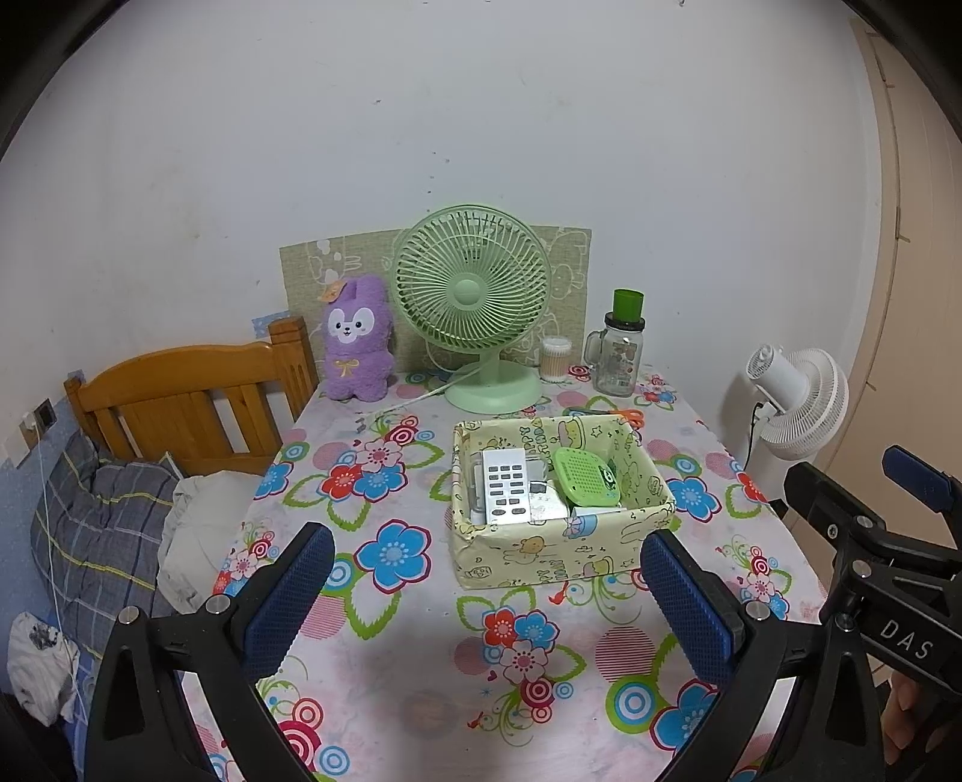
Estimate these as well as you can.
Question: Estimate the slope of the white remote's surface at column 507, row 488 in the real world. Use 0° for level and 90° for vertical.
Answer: 34°.

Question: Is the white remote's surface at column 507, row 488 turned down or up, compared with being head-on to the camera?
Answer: Up.

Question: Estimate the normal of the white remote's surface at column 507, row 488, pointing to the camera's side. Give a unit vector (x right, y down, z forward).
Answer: [-0.03, -0.46, -0.89]

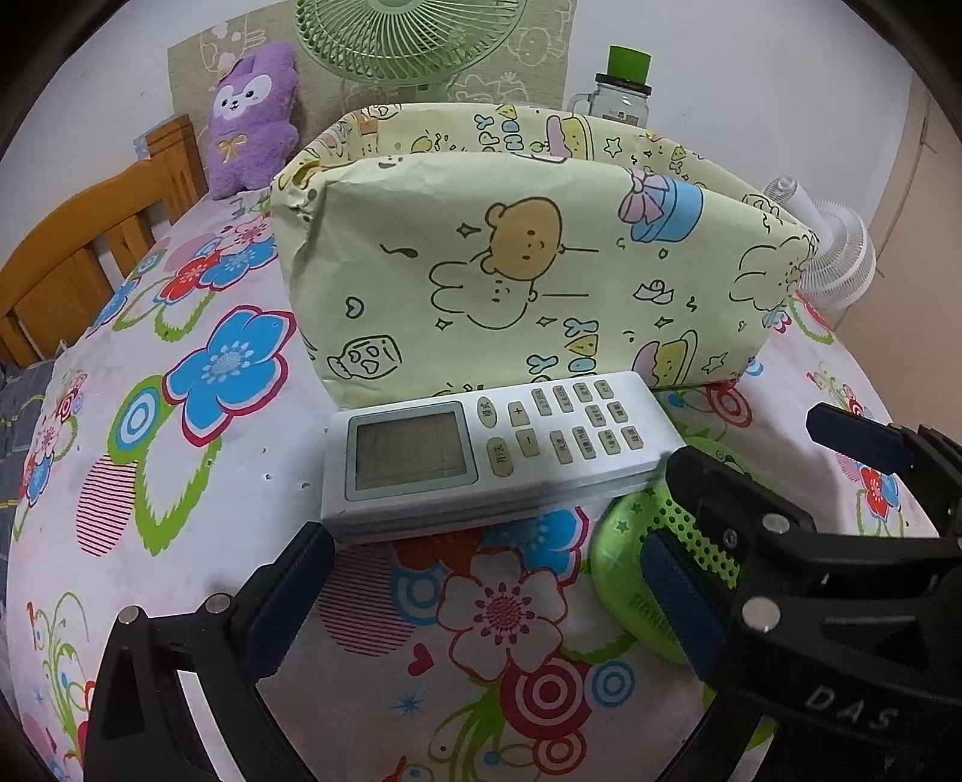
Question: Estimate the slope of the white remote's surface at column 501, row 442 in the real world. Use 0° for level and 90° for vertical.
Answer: 6°.

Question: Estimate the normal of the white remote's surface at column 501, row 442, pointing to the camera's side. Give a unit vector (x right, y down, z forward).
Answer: [0.02, -0.71, -0.70]

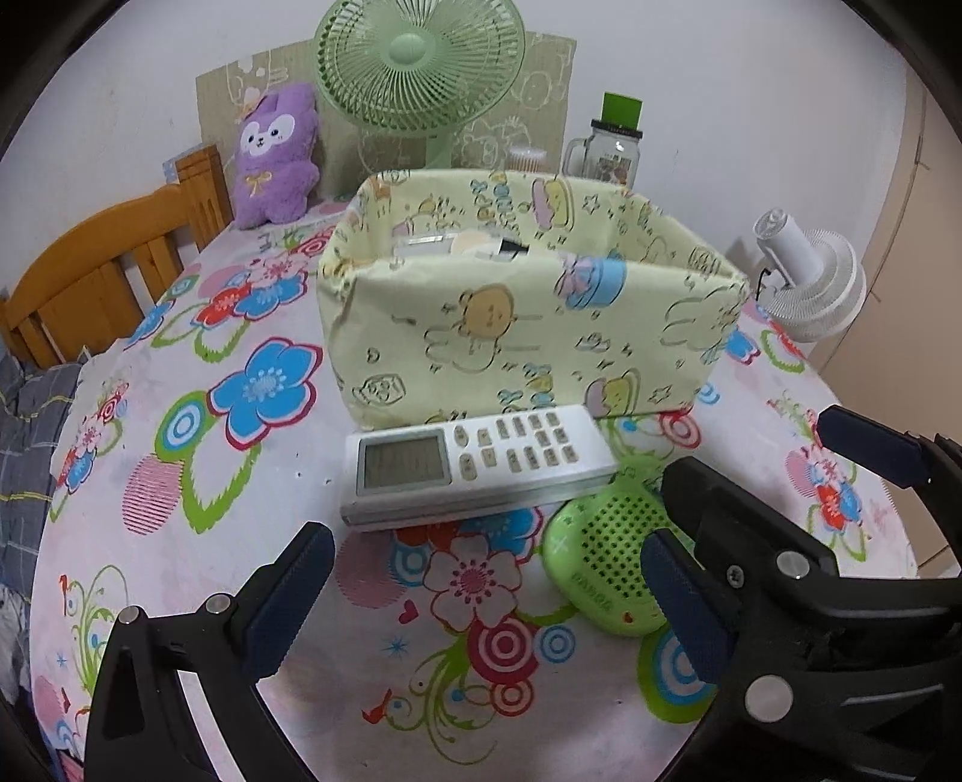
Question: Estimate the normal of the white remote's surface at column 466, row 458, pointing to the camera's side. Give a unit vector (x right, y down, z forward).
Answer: [0.03, -0.79, -0.62]

